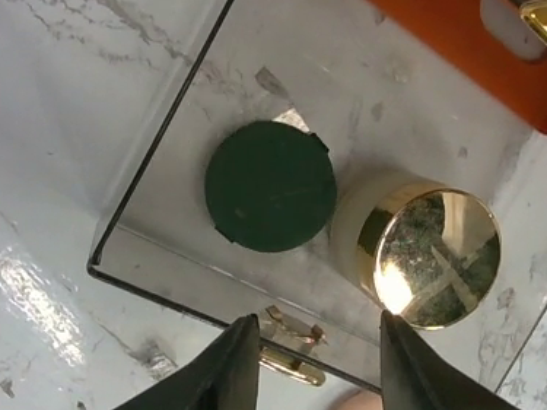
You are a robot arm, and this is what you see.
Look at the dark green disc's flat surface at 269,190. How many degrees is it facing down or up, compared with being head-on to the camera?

down by 7°

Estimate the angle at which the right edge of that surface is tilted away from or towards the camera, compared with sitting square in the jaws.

away by 16°

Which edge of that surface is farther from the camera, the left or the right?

right

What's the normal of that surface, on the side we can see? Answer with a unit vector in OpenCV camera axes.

[0.19, 0.14, -0.97]

